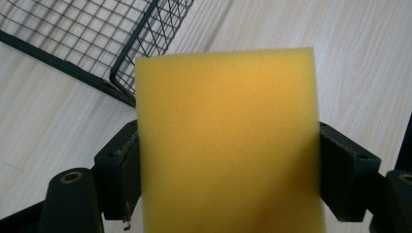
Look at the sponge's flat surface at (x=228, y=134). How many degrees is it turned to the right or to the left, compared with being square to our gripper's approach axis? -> right by 1°
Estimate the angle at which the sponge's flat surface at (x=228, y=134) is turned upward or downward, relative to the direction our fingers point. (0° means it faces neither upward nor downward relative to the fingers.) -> up by 16°
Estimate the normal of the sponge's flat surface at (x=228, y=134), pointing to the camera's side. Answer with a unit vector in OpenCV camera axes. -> x=0.01, y=0.02, z=-1.00
